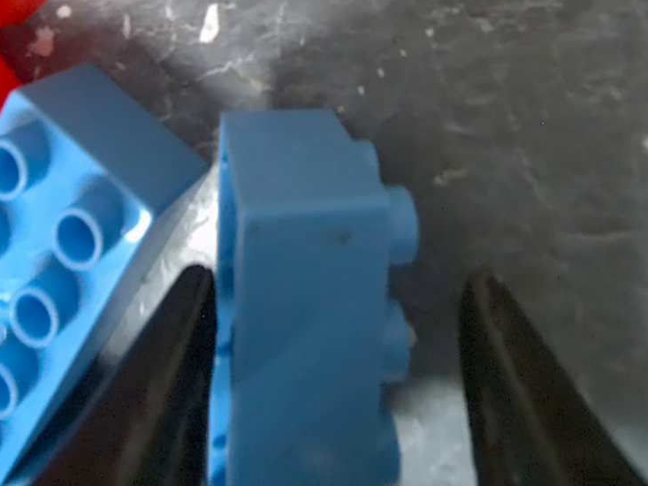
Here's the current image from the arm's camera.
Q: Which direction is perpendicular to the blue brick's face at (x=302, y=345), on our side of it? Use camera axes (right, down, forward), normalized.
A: x=0.13, y=0.52, z=-0.85
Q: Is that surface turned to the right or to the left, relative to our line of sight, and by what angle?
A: 7 degrees right
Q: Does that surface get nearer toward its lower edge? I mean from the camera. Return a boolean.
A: false
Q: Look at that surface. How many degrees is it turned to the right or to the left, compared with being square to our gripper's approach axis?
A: 9 degrees right
